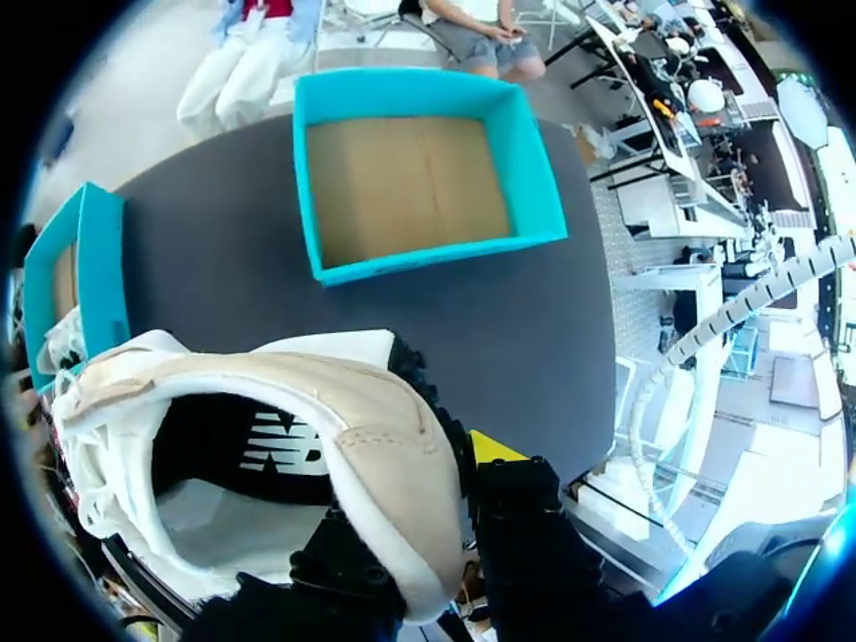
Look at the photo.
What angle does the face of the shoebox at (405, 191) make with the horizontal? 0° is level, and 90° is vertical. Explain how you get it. Normal (right, down, forward): x=0.33, y=0.07, z=-0.94
Up: x=0.33, y=0.07, z=-0.94
Result: 0 degrees
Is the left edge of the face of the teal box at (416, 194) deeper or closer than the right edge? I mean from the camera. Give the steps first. Normal (right, down, forward): x=0.33, y=0.06, z=-0.94
Result: Closer
